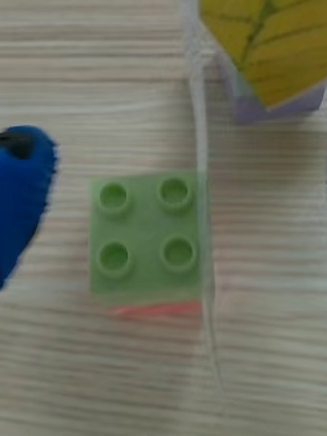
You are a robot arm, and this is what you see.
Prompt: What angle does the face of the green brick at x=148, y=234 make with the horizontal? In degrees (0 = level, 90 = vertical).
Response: 2 degrees

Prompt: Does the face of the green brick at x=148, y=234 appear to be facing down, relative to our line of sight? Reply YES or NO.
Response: NO

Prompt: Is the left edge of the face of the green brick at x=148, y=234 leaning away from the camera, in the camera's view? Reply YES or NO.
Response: YES

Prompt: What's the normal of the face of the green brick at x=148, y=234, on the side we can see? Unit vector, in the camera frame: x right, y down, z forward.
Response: x=-0.14, y=-0.27, z=-0.95

